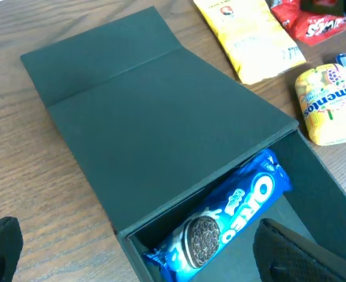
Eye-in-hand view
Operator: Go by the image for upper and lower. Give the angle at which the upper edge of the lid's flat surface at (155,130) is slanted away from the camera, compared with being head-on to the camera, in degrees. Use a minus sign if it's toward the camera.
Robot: 43
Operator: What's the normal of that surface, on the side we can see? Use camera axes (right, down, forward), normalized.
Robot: [0.02, -0.65, -0.76]
